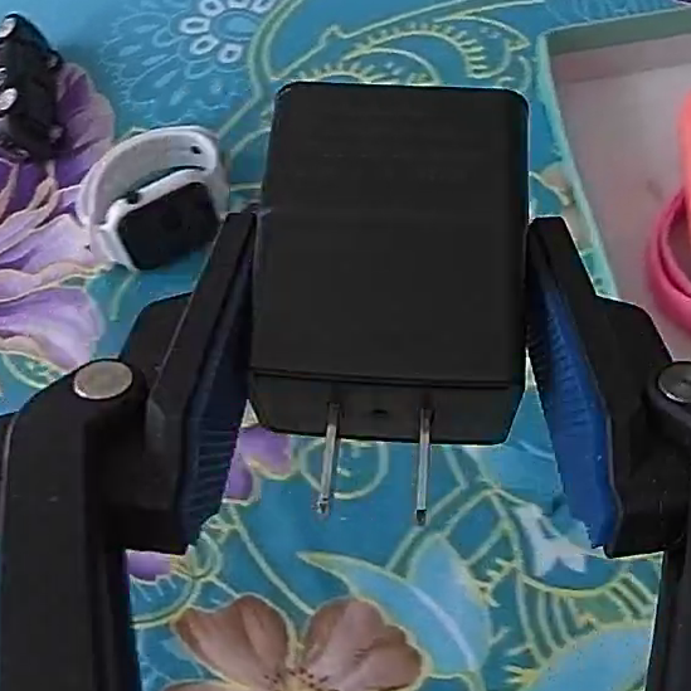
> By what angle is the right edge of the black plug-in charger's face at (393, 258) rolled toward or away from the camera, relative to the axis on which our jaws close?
toward by 1°
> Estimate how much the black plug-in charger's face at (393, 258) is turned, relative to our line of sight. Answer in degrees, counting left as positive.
0
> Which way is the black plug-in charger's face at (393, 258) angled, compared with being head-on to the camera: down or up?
up
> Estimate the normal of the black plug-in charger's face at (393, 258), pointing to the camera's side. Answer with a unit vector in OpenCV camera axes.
(-0.06, -0.18, -0.98)
